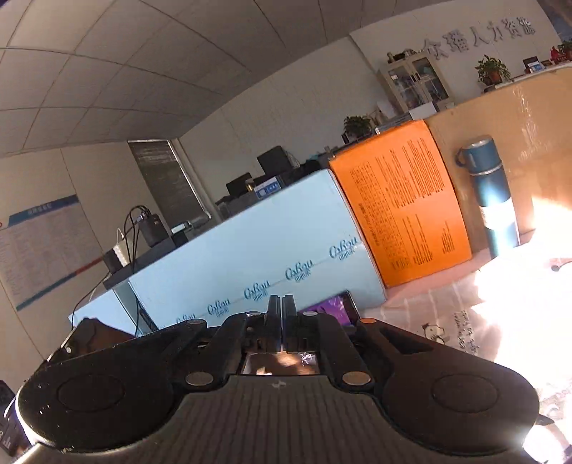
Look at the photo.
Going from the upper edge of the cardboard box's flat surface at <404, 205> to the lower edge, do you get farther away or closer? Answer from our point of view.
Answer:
farther away
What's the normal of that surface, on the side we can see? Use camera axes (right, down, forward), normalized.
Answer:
x=-0.36, y=0.33, z=-0.87
